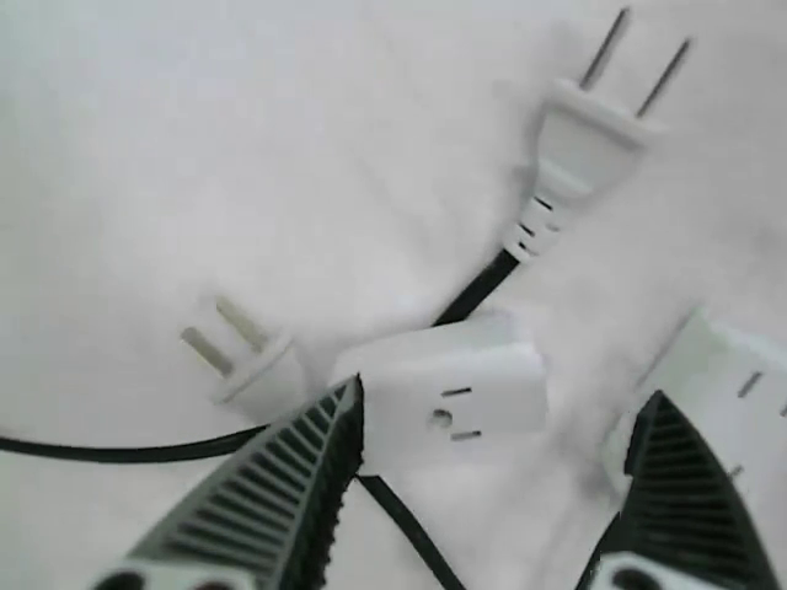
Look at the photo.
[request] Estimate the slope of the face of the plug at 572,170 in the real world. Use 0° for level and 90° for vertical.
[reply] 2°
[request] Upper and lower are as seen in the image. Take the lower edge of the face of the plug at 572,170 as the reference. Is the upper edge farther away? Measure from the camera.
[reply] no
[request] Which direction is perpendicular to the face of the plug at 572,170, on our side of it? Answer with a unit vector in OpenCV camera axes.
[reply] x=0.05, y=0.44, z=-0.90
